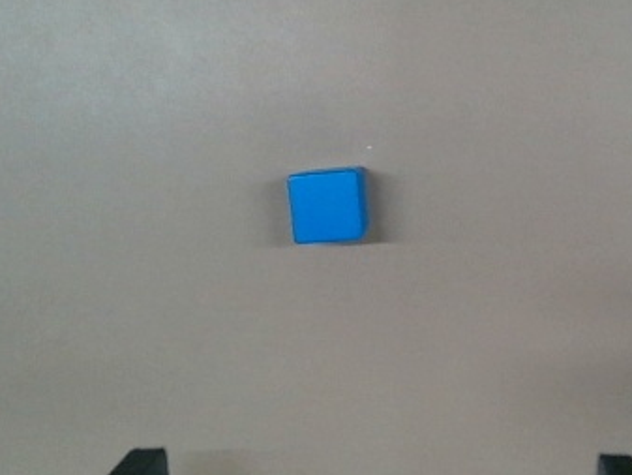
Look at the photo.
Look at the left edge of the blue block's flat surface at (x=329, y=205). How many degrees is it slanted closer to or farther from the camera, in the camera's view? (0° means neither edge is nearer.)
6 degrees farther
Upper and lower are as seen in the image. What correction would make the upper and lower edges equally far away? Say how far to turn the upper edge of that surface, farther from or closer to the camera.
Turn it 6 degrees farther from the camera
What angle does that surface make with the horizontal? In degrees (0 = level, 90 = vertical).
3 degrees
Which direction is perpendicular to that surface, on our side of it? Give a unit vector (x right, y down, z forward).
[-0.12, 0.14, -0.98]
